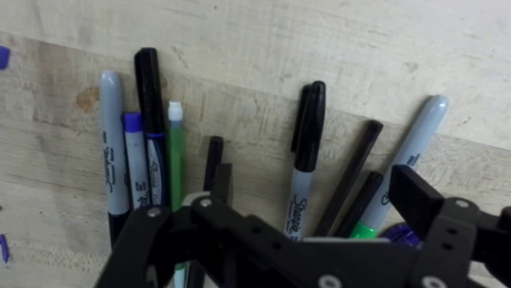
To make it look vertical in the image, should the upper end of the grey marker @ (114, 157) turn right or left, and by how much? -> Turn it 4° right.
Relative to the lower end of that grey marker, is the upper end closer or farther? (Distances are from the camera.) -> Closer.
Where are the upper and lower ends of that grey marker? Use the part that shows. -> (108, 70) and (121, 244)
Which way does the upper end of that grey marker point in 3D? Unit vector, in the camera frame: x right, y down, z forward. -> (0.09, -0.94, -0.33)
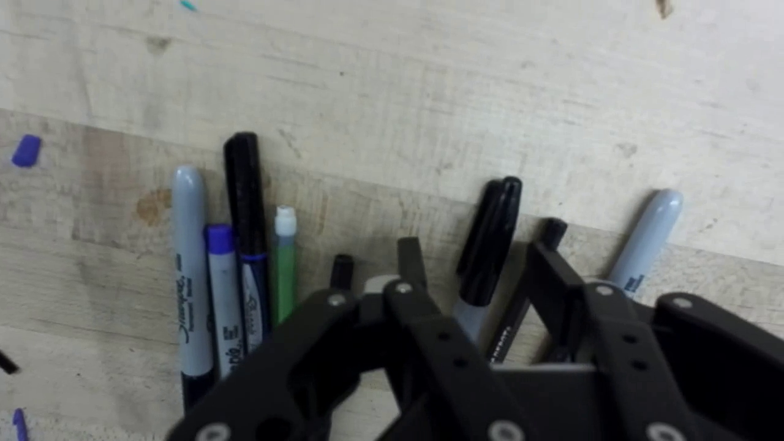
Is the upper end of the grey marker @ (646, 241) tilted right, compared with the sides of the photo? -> Yes.
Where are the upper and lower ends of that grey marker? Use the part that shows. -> (674, 190) and (619, 291)
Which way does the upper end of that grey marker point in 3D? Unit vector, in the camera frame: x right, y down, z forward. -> (0.36, -0.91, -0.22)
